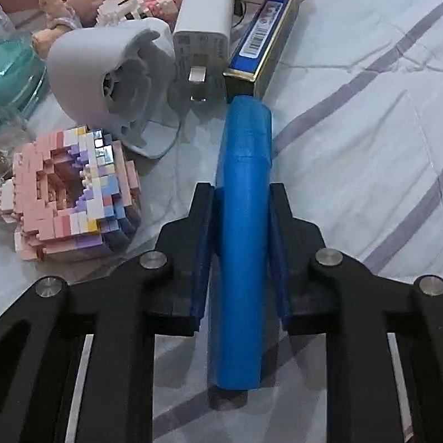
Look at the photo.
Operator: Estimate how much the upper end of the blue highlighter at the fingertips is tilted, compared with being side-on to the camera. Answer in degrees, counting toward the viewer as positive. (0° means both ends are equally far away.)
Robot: -13
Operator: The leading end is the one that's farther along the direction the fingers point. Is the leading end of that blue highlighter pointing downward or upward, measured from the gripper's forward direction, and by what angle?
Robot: 42 degrees up
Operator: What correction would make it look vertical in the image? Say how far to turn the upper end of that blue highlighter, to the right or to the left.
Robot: turn it 2 degrees left
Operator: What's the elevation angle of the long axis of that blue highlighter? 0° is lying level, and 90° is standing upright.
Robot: 4 degrees
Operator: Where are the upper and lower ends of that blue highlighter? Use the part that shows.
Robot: <246, 95> and <236, 390>
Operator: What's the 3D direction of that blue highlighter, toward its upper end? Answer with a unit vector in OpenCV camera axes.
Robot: [0.05, -0.97, 0.25]
